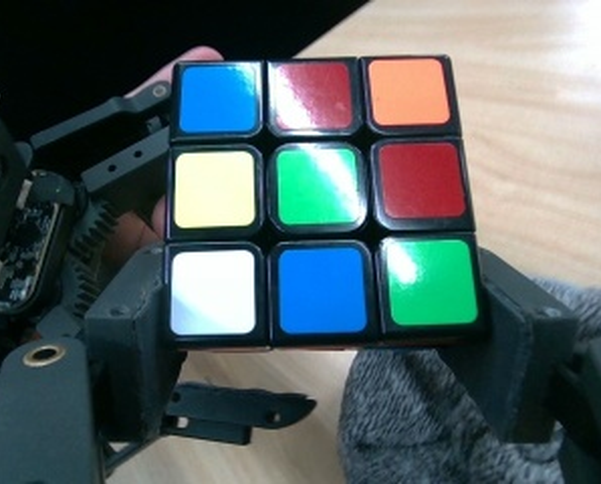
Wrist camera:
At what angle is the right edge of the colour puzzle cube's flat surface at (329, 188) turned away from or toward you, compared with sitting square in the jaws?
2 degrees toward me
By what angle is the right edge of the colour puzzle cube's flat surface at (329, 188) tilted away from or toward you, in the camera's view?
6 degrees away from me
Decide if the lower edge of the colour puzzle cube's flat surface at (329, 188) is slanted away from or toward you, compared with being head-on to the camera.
toward me
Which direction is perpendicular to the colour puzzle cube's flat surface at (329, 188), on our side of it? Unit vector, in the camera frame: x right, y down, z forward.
[0.04, -0.22, -0.97]
